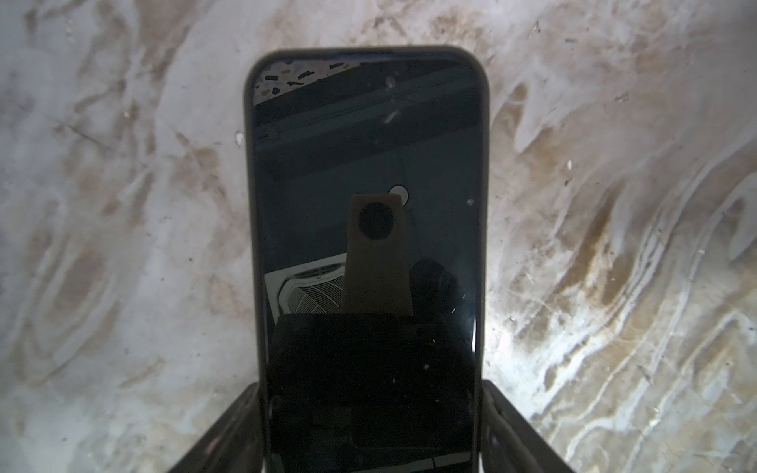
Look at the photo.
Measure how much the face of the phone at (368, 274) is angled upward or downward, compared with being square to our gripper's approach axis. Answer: up by 25°
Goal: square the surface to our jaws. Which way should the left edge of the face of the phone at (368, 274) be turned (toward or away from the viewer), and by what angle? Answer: 0°
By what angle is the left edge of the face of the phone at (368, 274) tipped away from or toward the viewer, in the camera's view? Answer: 0°
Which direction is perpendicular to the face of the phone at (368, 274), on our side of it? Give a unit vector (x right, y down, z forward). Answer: x=0.04, y=-0.02, z=-1.00
